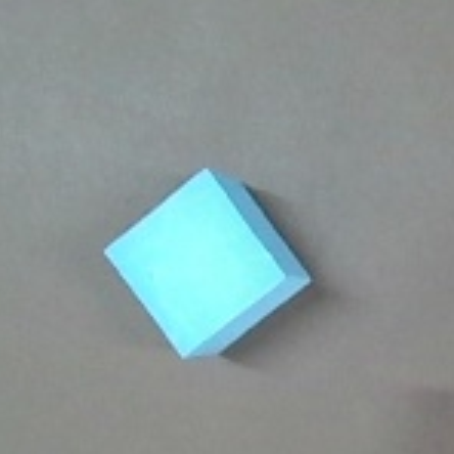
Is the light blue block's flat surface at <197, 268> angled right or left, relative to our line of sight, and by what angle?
16 deg left.
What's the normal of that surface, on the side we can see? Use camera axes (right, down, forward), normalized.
(-0.25, -0.04, -0.97)
